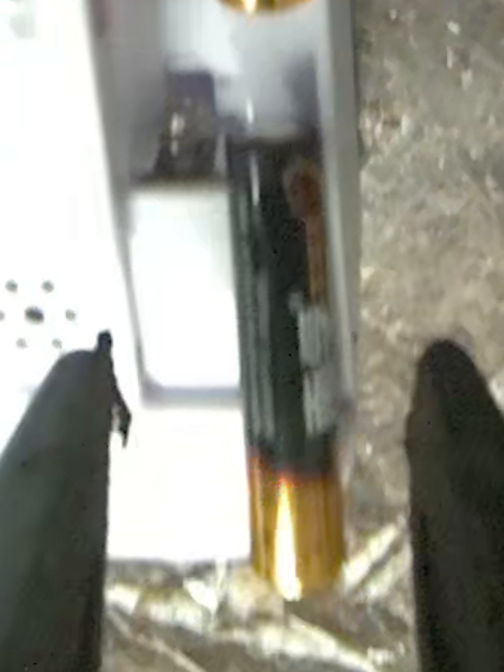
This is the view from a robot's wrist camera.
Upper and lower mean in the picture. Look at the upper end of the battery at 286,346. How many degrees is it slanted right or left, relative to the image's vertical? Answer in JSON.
{"direction": "left", "degrees": 3}

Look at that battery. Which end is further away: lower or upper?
Lower

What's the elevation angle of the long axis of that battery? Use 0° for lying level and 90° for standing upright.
10°

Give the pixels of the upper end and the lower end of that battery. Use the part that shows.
275,133 and 300,598

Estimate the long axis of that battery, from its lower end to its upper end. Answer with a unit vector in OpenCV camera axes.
[-0.05, -0.85, -0.52]

